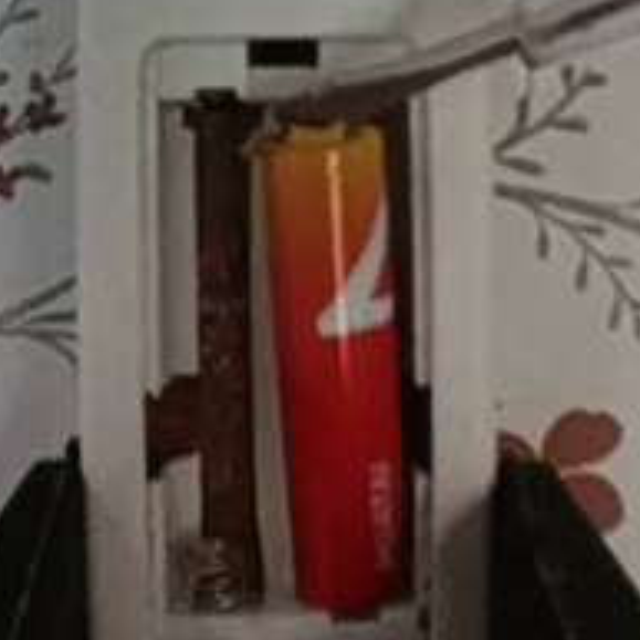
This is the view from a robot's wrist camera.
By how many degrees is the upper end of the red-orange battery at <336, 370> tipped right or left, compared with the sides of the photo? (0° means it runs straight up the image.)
3° left
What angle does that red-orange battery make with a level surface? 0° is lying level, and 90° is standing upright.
7°
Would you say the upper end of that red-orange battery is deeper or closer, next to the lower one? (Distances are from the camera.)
closer
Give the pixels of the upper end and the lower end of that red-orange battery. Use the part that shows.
<321, 126> and <351, 615>
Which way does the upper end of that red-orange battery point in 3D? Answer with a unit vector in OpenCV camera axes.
[-0.06, -0.98, -0.18]
